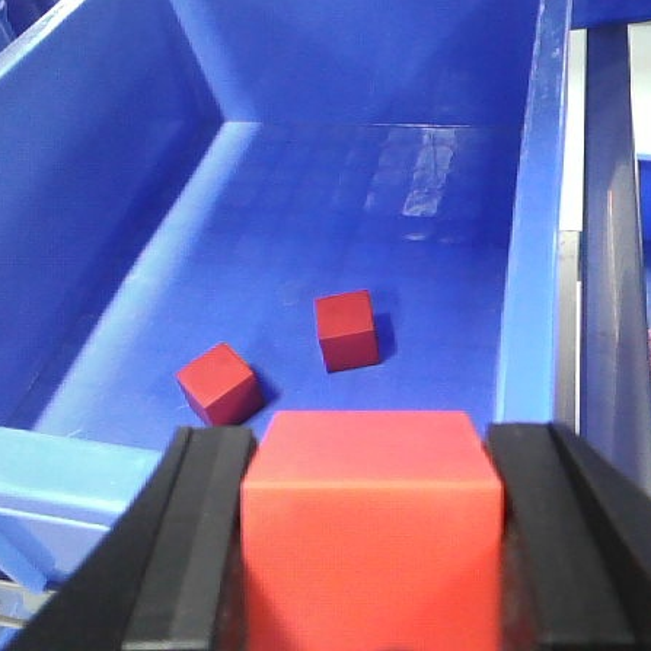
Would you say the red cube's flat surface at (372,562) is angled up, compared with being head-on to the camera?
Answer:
Nope.
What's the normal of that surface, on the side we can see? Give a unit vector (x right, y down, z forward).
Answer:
x=-0.01, y=0.23, z=-0.97
